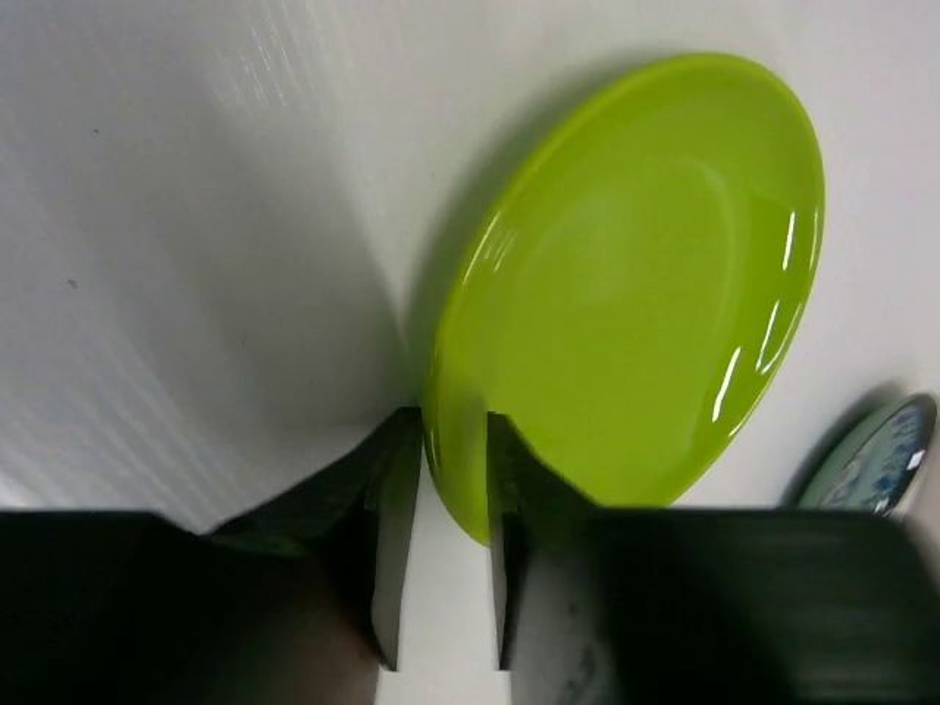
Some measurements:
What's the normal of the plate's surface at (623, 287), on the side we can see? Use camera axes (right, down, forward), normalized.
[0.51, 0.42, -0.75]
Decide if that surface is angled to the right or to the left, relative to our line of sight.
Right.
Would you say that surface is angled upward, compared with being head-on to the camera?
Nope.
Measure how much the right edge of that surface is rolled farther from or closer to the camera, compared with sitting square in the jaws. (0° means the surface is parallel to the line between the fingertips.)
31° farther.
